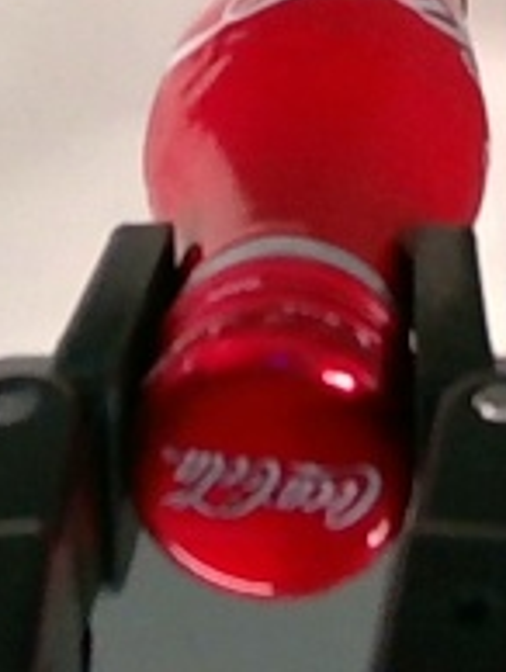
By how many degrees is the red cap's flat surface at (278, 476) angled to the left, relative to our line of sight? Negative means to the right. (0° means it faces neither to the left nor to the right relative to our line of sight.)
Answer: 0
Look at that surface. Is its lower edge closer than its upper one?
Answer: nope
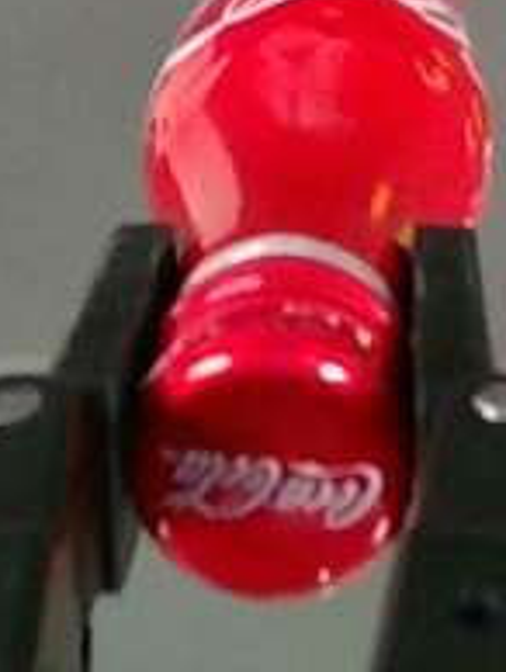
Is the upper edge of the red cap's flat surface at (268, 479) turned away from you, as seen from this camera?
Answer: nope
